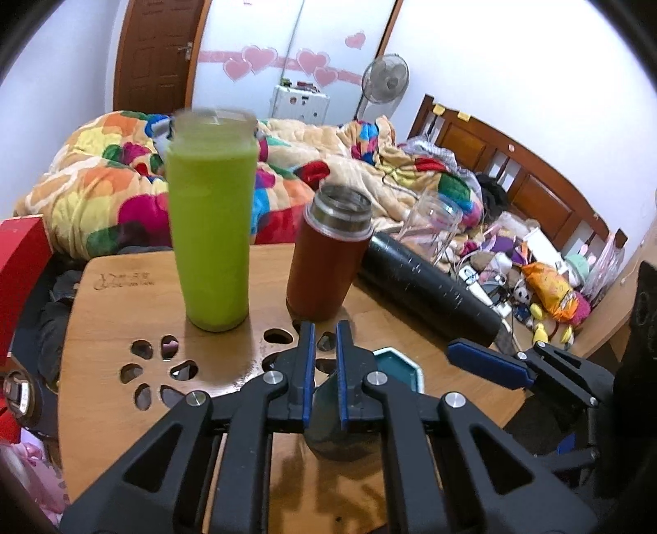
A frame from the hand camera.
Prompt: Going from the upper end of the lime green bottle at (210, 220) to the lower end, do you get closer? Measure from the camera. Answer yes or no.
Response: No.

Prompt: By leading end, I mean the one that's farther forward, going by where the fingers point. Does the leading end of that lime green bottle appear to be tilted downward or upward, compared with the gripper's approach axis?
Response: Down.

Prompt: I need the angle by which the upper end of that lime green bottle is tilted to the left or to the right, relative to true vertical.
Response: 1 degree right.

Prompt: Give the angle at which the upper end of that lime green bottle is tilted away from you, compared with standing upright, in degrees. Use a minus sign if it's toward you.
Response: 1

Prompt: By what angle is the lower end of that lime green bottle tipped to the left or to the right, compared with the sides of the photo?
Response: 1 degree left.

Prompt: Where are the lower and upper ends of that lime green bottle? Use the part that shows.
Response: (217, 331) and (219, 109)

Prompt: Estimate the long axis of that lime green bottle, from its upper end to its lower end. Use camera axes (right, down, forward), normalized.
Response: x=-0.26, y=0.75, z=0.61

